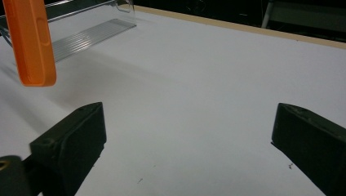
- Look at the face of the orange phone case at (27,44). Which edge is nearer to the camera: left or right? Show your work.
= Normal (right, down, forward): x=-0.23, y=0.24, z=-0.94
Result: the right edge
